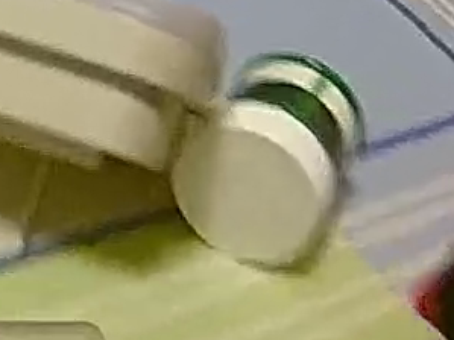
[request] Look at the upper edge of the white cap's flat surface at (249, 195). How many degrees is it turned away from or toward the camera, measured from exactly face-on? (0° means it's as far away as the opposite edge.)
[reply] toward by 33°
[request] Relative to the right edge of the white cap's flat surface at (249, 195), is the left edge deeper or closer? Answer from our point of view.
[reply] deeper
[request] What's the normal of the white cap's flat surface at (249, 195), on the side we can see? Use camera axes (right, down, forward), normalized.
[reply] (-0.22, 0.52, -0.83)
